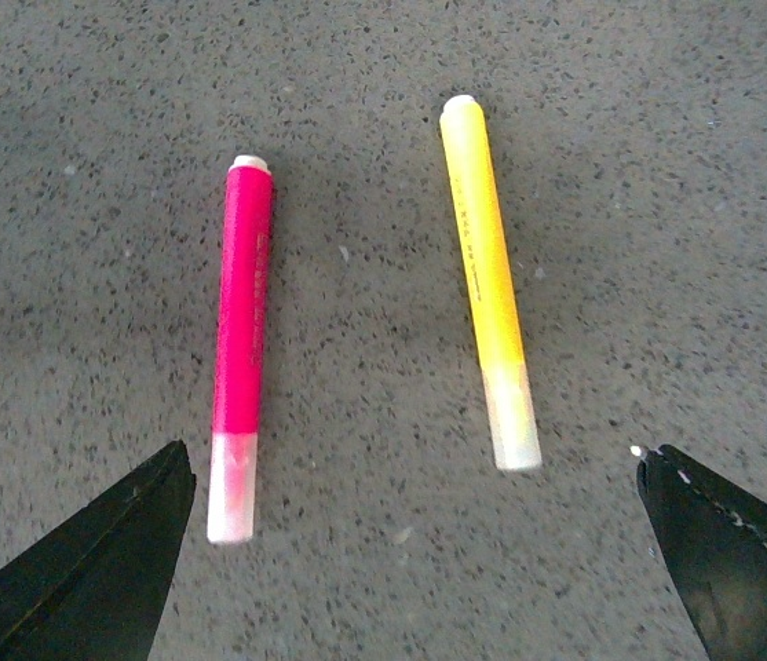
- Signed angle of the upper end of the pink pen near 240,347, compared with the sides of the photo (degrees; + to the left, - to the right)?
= -3
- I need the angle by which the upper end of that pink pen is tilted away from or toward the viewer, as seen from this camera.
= 4 degrees away
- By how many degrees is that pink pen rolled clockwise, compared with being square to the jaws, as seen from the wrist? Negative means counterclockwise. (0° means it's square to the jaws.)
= 1
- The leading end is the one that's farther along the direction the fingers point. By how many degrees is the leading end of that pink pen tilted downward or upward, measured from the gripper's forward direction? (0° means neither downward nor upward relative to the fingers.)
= 55 degrees up
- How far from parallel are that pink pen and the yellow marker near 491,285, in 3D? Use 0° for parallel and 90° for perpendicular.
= 10 degrees
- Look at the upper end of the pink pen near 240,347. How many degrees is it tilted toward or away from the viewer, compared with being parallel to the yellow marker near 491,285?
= 1 degree toward
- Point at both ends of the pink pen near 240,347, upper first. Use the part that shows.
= 251,156 and 230,542
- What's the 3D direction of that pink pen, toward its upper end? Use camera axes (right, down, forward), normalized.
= [0.03, -0.99, 0.10]
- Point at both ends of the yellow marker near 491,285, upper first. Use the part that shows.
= 459,96 and 521,469
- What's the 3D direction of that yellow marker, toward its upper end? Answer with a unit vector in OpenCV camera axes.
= [-0.15, -0.99, 0.08]
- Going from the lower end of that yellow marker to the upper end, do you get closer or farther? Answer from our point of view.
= farther
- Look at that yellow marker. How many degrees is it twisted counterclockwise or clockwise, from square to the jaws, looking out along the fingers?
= 11 degrees CCW
